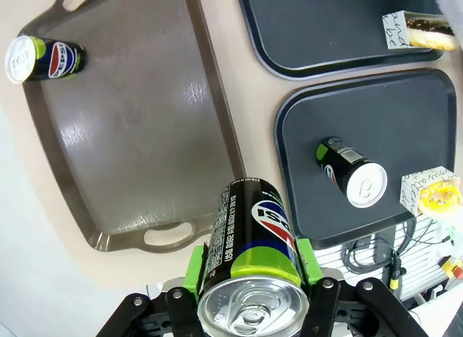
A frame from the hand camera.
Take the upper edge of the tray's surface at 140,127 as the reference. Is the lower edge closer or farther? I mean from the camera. farther
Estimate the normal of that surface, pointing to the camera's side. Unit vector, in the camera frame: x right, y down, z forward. x=0.02, y=0.36, z=-0.93
